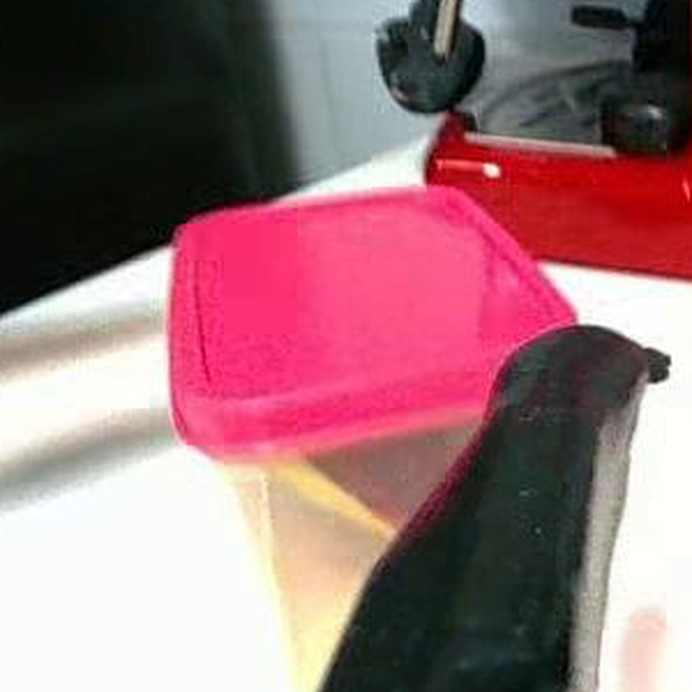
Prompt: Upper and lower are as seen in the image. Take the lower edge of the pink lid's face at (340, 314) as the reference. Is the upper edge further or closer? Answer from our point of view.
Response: Further

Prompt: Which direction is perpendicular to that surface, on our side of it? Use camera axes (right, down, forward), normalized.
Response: (-0.15, -0.89, -0.43)

